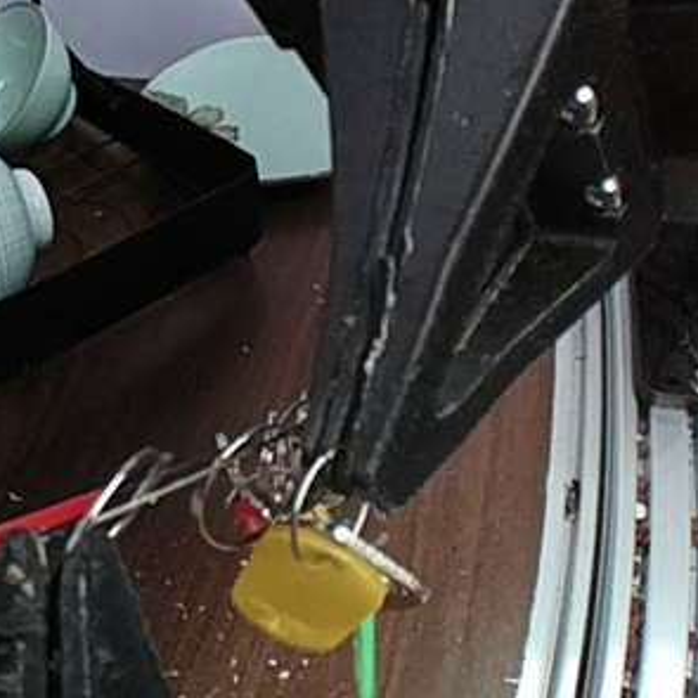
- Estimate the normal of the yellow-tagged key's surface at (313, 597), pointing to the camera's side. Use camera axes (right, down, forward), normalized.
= (-0.27, 0.51, -0.82)
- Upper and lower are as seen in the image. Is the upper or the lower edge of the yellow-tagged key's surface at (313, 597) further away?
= lower
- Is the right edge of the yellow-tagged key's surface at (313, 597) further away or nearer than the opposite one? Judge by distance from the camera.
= nearer
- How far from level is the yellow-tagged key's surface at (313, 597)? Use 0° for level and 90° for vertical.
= 74°
